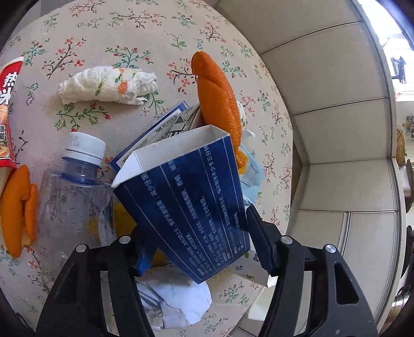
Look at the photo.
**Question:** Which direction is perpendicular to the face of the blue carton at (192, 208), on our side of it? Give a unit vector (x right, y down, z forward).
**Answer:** (0.47, 0.34, -0.82)

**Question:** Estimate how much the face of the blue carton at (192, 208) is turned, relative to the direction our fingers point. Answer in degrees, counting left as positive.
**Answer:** -27

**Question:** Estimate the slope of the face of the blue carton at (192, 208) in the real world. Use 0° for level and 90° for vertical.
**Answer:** 22°.

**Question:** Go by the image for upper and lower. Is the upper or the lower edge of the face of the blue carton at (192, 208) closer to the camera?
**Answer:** Upper.

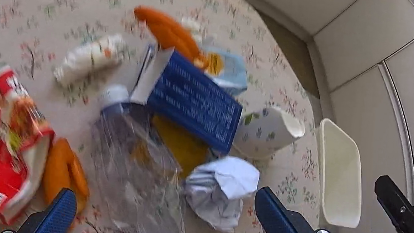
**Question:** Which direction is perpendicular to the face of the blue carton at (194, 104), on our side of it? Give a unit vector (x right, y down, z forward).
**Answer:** (0.70, 0.00, -0.71)

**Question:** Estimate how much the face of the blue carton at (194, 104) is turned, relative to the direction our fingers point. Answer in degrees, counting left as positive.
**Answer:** -34

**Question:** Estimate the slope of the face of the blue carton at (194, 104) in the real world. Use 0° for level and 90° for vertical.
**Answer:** 24°.

